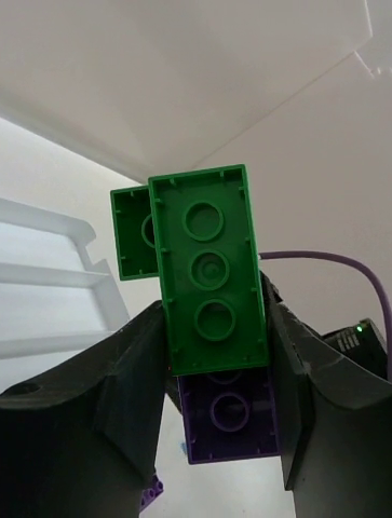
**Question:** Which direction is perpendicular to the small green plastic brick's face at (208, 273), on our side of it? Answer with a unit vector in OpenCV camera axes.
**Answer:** (-0.13, -0.07, -0.99)

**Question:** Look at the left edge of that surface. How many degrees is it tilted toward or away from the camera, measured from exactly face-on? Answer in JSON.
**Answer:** {"direction": "away", "degrees": 6}

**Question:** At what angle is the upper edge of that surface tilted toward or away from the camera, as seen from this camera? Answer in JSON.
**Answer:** {"direction": "away", "degrees": 2}

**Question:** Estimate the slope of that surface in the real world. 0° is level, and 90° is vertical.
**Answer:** 74°

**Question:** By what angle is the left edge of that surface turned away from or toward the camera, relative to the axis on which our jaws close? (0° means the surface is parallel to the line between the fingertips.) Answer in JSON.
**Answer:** {"direction": "away", "degrees": 1}

